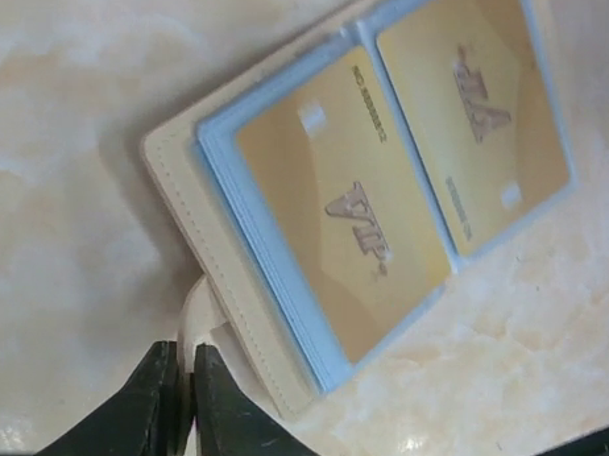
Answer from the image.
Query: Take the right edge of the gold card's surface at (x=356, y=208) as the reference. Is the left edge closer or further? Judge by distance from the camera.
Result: Closer.
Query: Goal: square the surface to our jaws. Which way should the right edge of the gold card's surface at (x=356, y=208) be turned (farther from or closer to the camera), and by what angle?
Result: Turn it 23 deg closer to the camera.
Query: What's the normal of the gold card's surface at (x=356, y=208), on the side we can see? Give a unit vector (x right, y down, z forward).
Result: [0.57, 0.04, -0.82]
